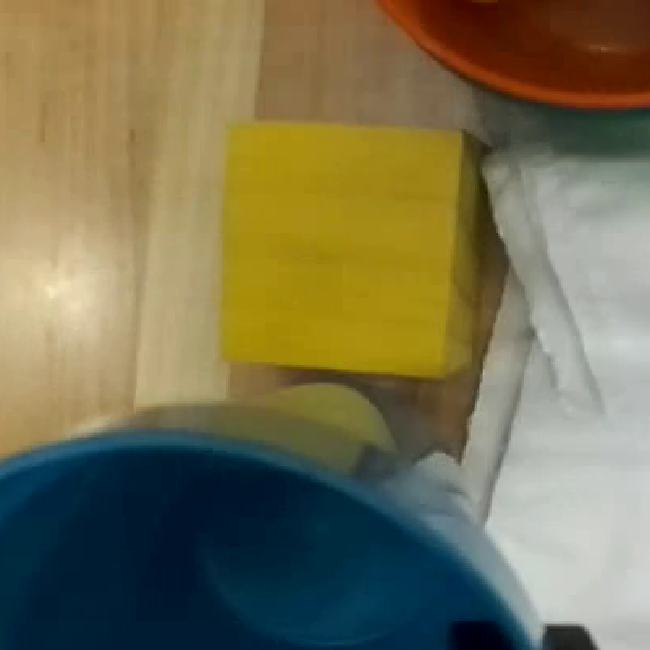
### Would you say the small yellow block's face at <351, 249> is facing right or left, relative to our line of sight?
Left

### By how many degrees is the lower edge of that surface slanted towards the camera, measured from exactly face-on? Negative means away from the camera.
6

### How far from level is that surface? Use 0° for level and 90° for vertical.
4°

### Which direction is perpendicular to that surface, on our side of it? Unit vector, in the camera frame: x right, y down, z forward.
[-0.26, -0.04, -0.96]

